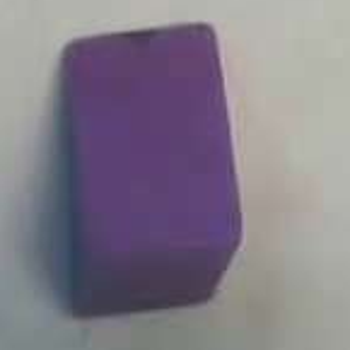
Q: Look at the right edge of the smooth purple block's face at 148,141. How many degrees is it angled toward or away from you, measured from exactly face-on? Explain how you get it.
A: Normal (right, down, forward): x=0.08, y=-0.33, z=-0.94
Result: Away from me by 4°.
